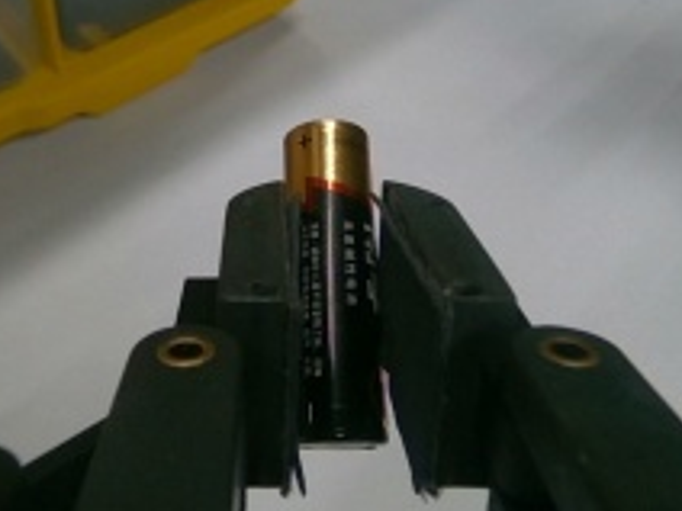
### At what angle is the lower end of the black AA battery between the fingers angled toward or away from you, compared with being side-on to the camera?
20° toward.

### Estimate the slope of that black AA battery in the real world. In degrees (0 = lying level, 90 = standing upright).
11°.

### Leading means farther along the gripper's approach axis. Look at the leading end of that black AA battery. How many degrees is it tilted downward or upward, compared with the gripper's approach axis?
47° up.

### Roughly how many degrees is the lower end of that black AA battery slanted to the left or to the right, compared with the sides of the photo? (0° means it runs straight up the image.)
4° right.

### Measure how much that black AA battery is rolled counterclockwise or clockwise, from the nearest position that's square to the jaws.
2° CCW.

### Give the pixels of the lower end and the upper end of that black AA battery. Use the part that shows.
column 350, row 445 and column 325, row 119

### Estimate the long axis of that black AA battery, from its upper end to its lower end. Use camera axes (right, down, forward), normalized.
x=0.07, y=0.93, z=-0.36

